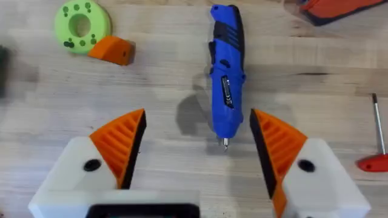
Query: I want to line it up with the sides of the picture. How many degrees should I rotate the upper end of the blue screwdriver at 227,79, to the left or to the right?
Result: 0°
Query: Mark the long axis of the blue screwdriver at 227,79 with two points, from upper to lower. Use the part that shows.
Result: 227,4 and 226,149
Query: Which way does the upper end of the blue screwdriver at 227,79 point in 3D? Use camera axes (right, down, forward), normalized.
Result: [0.00, -1.00, -0.06]
